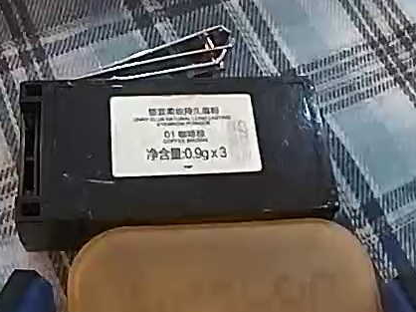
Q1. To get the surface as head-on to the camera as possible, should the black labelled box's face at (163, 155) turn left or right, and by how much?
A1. turn it 5 deg left

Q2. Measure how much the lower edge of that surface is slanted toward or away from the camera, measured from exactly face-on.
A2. 27 deg toward the camera

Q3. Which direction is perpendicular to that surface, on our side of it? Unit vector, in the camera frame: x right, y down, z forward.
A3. x=0.14, y=-0.46, z=-0.88

